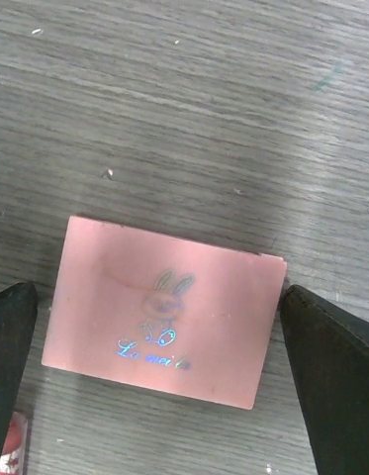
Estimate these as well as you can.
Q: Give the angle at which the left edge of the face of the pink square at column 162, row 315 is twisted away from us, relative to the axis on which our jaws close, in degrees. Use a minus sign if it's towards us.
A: -1
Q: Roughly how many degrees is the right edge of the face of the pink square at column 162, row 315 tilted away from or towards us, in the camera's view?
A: Away from us by 2°.
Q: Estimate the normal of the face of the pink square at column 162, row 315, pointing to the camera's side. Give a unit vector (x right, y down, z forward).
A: x=0.08, y=0.05, z=-1.00
